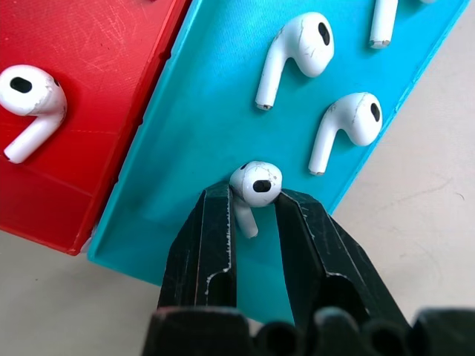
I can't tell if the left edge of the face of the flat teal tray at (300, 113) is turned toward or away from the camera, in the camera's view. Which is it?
toward the camera
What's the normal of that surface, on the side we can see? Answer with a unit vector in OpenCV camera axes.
[0.17, 0.31, -0.94]
